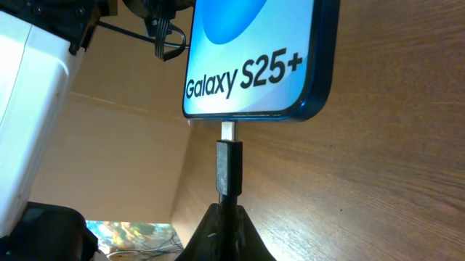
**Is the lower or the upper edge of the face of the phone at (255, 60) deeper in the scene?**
the upper edge

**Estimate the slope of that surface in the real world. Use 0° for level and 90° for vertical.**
11°

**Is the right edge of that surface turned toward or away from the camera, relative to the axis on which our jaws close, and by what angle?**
toward the camera by 51°

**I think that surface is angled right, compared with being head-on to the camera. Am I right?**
no

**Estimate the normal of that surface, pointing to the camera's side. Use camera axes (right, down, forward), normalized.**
x=-0.77, y=-0.12, z=-0.63

